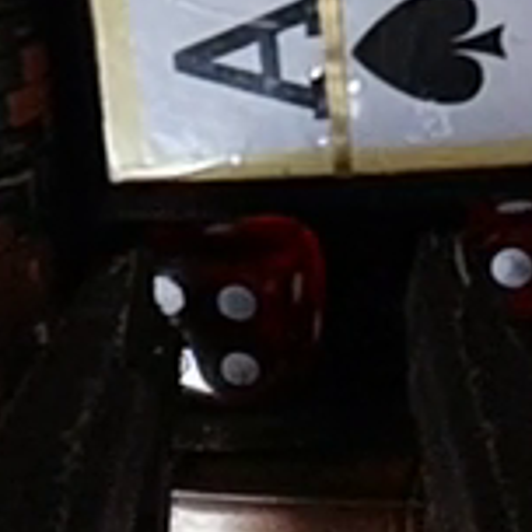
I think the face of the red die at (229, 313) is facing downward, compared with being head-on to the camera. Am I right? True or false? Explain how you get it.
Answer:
Normal (right, down, forward): x=-0.22, y=0.36, z=-0.91
Result: True.
